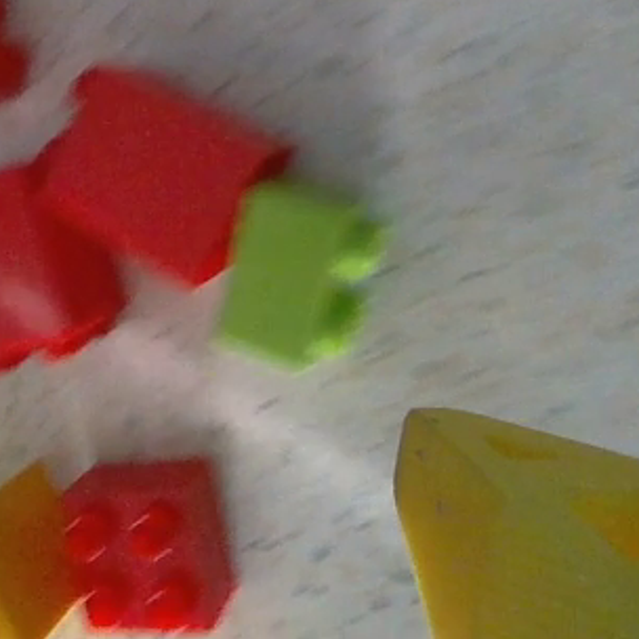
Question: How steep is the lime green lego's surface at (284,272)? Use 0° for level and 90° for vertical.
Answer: 2 degrees.

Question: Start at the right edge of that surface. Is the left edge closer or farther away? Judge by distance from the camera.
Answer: Farther away.

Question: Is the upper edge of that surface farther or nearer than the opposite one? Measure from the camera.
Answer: Nearer.

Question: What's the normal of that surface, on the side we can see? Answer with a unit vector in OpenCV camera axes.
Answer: [-0.15, 0.23, -0.96]

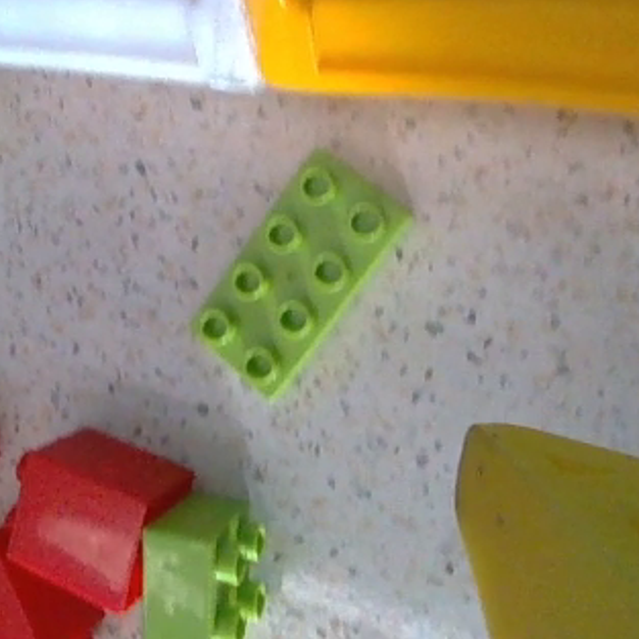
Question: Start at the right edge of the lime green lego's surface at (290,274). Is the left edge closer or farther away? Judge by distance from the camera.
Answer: Farther away.

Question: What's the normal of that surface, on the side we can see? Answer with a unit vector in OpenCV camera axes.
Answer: [-0.26, 0.09, -0.96]

